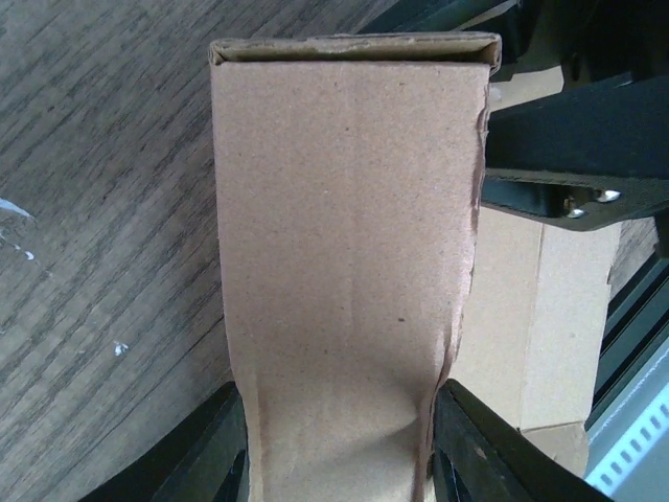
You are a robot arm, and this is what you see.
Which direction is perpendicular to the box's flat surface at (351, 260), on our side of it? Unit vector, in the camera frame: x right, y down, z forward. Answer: (0.02, 0.22, -0.98)
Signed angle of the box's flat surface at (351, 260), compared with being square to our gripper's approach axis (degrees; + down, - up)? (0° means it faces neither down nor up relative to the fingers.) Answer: -12
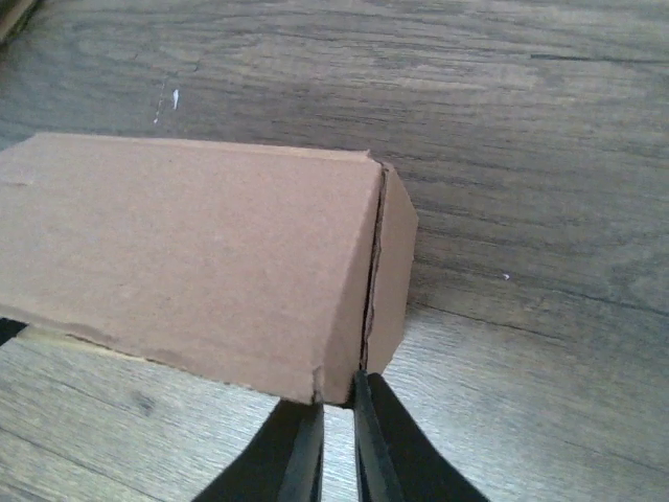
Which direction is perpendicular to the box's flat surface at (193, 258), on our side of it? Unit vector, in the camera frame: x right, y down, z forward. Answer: (-0.07, -0.64, -0.76)
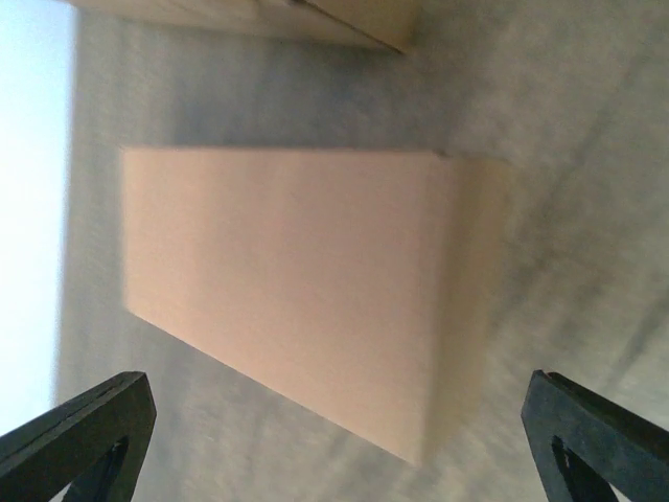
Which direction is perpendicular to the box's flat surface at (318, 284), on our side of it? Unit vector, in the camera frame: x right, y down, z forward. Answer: (-0.62, 0.11, -0.78)
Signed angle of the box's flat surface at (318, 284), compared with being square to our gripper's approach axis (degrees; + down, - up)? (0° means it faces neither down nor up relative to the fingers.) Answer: -17
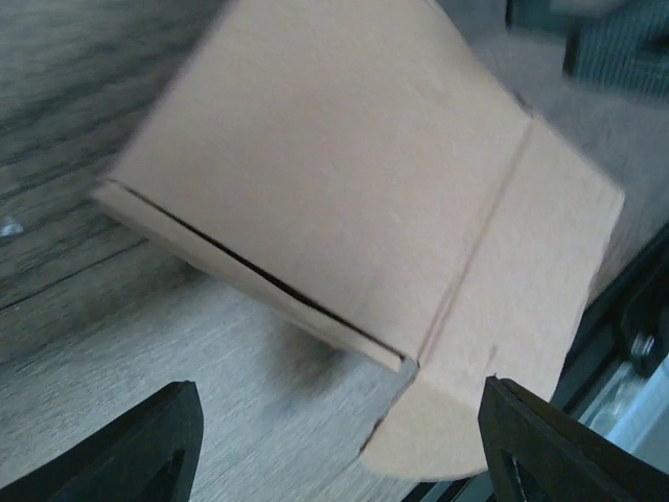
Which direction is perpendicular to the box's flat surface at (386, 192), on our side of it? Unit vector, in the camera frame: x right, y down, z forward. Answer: (0.40, -0.02, -0.92)
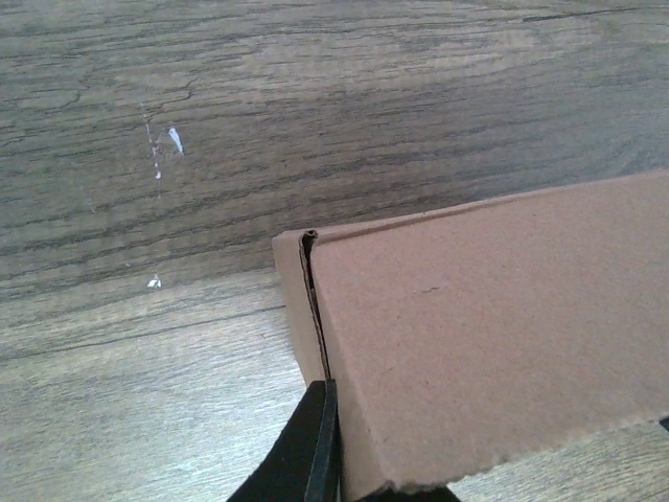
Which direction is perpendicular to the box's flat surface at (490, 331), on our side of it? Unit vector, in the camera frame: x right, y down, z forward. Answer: (-0.07, -0.79, -0.60)
